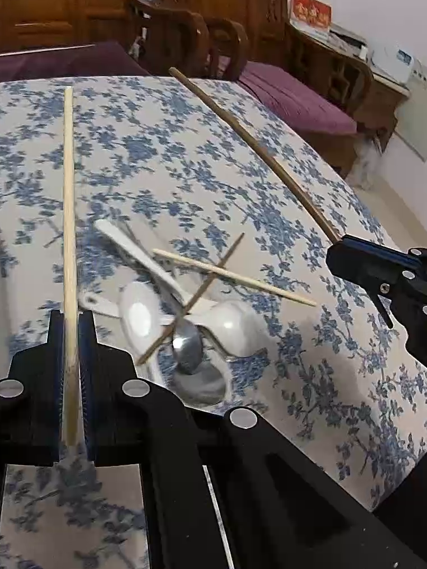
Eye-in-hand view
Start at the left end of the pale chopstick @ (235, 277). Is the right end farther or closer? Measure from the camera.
farther

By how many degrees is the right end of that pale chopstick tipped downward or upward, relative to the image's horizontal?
downward by 19°

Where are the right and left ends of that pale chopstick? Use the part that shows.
(317, 304) and (151, 249)

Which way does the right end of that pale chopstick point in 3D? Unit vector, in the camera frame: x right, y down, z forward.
(0.90, 0.29, 0.32)

